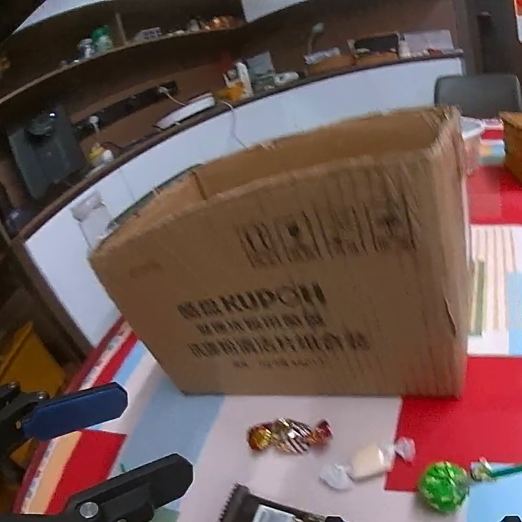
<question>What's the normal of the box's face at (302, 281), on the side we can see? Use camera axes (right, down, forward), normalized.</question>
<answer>[-0.41, 0.56, -0.72]</answer>
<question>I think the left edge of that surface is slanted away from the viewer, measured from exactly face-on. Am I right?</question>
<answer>Yes</answer>
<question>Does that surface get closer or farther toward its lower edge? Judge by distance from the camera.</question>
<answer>Farther</answer>
